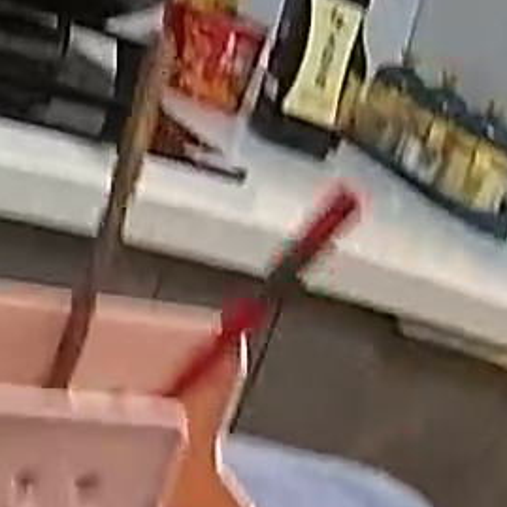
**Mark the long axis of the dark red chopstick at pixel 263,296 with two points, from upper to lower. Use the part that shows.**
353,191 and 169,399

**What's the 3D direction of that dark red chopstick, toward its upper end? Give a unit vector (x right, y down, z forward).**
(0.69, -0.73, -0.03)

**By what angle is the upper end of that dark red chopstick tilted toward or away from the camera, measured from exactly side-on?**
3° toward

